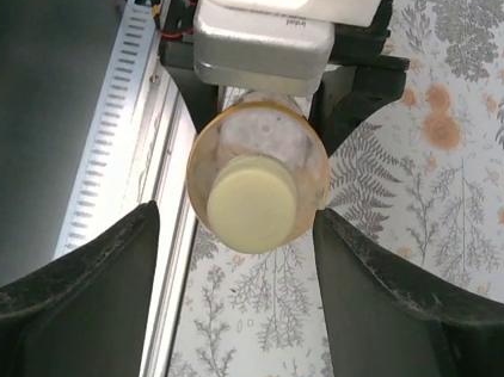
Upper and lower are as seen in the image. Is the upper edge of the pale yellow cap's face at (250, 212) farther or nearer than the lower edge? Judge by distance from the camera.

Nearer.

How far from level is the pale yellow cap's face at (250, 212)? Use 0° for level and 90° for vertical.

32 deg.

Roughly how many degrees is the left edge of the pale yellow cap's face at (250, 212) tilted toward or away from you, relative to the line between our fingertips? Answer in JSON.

{"direction": "none", "degrees": 0}

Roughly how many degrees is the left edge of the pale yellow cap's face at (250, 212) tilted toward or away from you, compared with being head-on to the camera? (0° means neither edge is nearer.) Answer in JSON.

{"direction": "toward", "degrees": 1}

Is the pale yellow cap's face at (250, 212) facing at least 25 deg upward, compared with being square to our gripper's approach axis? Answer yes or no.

Yes.

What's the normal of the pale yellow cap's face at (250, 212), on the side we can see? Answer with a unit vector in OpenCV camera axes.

(0.02, 0.32, -0.95)

